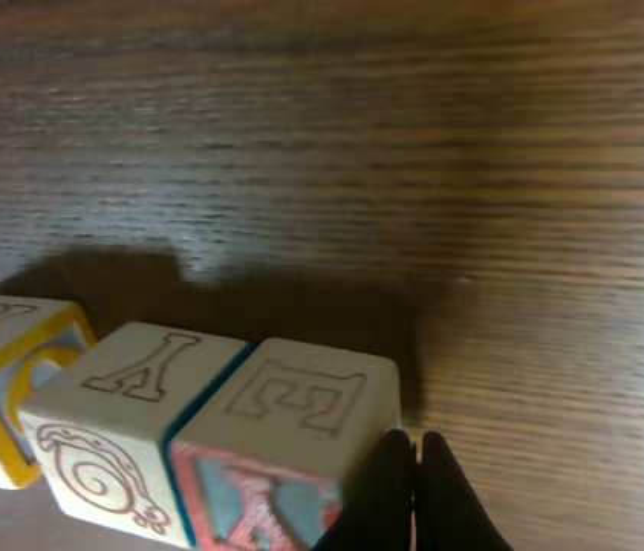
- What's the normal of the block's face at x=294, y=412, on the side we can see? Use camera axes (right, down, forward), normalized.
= x=-0.10, y=-0.86, z=-0.49
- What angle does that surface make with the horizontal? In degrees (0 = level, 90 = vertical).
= 84°
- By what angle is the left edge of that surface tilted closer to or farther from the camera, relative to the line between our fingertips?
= farther from the camera by 1°
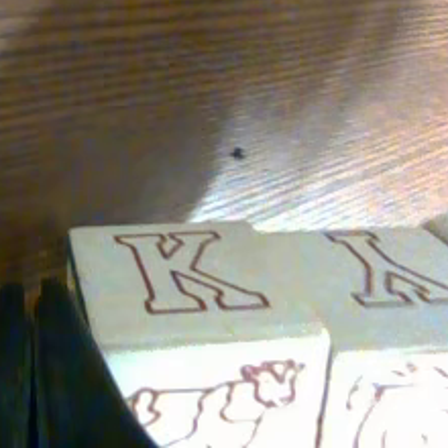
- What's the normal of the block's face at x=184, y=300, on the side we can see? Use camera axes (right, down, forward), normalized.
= x=0.14, y=-0.90, z=-0.42
